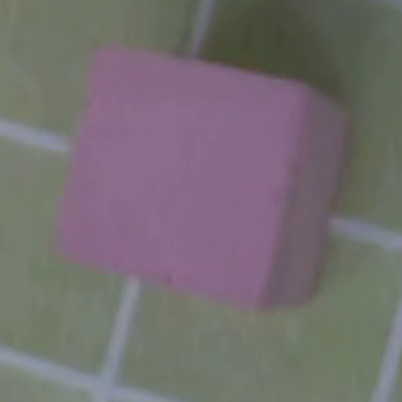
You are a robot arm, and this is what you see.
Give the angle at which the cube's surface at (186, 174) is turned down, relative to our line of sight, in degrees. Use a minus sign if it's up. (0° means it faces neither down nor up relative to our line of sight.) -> -3
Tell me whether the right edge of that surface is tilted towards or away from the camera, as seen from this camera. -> Towards the camera.
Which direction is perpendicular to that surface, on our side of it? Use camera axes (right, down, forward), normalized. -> x=-0.21, y=-0.03, z=-0.98
